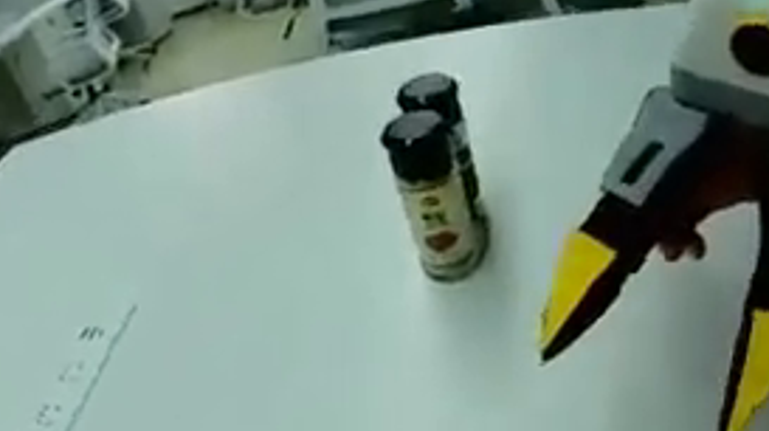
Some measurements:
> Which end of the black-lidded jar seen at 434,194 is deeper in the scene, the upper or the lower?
The lower end.
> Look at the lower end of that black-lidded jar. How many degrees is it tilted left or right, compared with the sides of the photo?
18 degrees right.
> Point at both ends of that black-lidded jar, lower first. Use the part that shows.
461,278 and 407,112
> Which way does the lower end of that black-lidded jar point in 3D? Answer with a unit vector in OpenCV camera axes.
[0.31, 0.78, 0.55]
